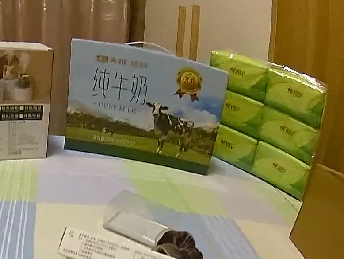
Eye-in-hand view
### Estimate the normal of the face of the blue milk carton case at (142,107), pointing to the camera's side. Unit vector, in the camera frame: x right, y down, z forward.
(0.22, 0.24, -0.95)

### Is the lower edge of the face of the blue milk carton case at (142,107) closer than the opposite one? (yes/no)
No.

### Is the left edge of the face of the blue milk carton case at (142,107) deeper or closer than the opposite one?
Closer.

